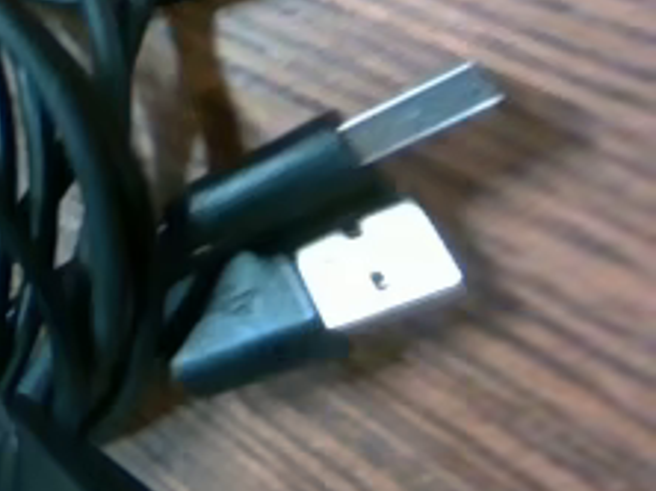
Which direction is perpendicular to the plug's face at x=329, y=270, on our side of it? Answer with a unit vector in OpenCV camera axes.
[-0.18, -0.04, -0.98]
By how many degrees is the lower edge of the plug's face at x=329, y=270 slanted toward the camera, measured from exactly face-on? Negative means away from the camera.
1
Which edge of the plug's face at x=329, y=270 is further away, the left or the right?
left
